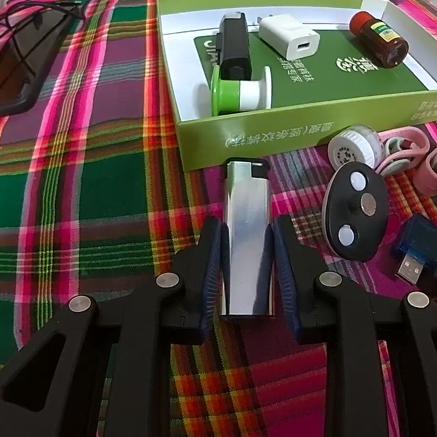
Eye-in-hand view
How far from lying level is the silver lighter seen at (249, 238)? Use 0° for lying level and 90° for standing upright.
3 deg
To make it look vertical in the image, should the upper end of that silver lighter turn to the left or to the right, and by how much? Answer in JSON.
{"turn": "none", "degrees": 0}
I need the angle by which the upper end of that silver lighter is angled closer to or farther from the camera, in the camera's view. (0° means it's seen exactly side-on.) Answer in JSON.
{"direction": "farther", "degrees": 19}
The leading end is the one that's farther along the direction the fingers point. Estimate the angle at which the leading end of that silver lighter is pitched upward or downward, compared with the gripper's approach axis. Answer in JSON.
{"direction": "up", "degrees": 39}
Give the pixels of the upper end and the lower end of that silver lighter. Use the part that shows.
(249, 158) and (248, 318)
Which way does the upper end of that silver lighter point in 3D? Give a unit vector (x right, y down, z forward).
x=0.05, y=-0.93, z=0.37
